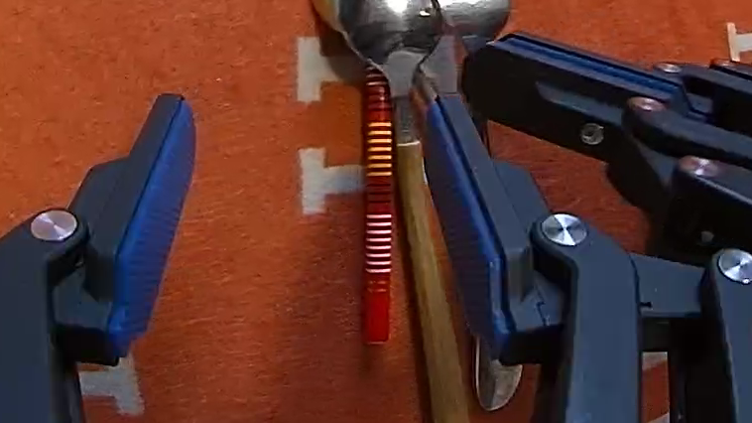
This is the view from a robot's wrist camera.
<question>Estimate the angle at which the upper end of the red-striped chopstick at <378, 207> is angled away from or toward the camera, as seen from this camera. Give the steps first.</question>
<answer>Ends: upper <378, 69>; lower <375, 343>
Axis, lower to upper (right, down, forward): x=0.00, y=-1.00, z=-0.05
Result: 3 degrees toward the camera.</answer>
